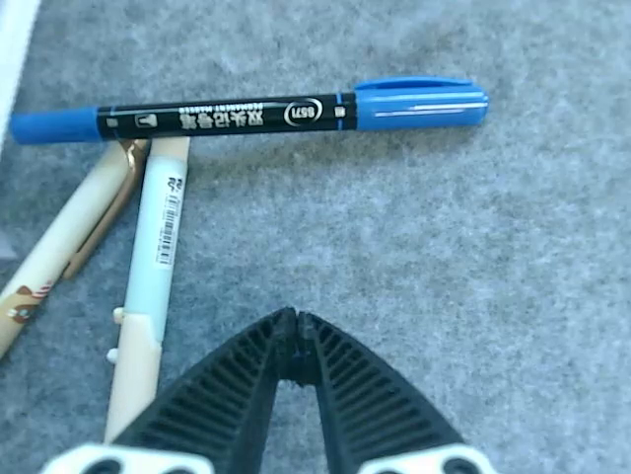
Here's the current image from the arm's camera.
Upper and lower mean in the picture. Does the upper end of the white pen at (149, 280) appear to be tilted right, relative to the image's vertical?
Yes.
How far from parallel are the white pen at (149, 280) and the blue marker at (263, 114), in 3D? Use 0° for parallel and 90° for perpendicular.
79 degrees.
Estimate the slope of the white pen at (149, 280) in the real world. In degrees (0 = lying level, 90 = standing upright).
0 degrees.
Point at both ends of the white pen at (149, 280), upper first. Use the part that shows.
(171, 134) and (125, 441)
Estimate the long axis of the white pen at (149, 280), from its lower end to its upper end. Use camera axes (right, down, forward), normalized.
(0.10, -0.99, 0.13)
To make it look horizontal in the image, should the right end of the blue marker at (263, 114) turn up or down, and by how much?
Turn it down by 4 degrees.
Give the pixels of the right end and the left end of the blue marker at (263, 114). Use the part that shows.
(487, 98) and (11, 133)
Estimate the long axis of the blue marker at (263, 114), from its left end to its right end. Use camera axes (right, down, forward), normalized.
(1.00, -0.09, 0.03)
